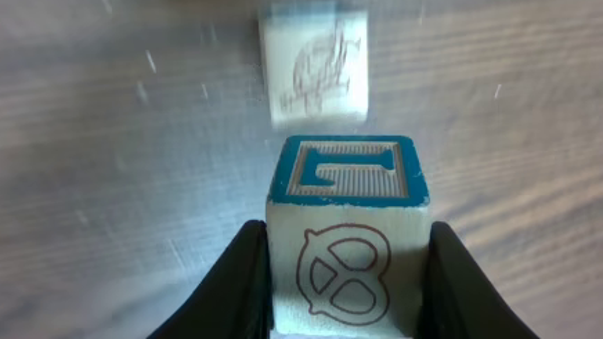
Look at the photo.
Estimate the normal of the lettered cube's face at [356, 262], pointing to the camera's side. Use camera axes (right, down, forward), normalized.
x=-0.11, y=0.37, z=-0.92
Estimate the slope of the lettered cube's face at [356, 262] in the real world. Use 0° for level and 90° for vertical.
15 degrees
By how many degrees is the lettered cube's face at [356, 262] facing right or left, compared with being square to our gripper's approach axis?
left by 2 degrees
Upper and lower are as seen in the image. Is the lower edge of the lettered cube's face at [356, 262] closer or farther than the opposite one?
farther
